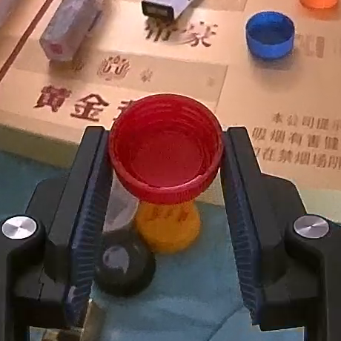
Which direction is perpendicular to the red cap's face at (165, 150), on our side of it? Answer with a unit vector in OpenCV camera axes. [-0.03, -0.29, -0.96]
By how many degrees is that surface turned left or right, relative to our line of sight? 2° left.
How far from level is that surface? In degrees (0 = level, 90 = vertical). 15°.
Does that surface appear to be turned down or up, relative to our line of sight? Up.
